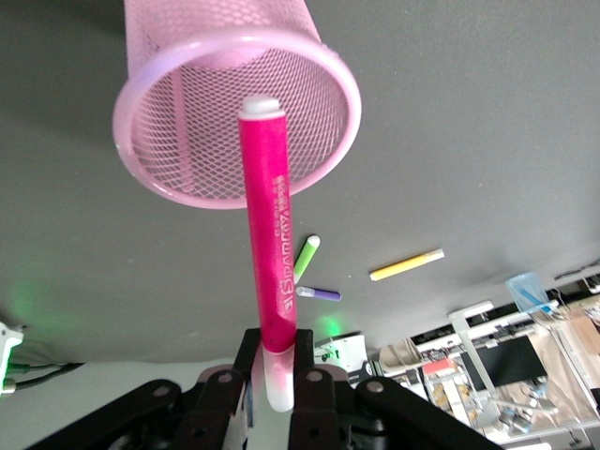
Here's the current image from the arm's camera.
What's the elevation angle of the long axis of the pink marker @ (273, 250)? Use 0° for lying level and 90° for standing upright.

33 deg.

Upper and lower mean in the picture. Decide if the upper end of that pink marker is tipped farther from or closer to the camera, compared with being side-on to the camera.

Closer.

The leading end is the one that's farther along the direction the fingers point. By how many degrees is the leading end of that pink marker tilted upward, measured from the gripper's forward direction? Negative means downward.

-67

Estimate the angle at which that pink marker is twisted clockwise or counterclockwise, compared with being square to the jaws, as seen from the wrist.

0 deg.

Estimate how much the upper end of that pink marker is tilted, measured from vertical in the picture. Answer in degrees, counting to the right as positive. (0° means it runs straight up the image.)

-4

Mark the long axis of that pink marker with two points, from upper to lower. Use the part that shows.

(263, 95) and (283, 410)

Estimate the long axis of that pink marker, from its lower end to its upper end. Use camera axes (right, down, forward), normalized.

[-0.02, -0.89, -0.46]

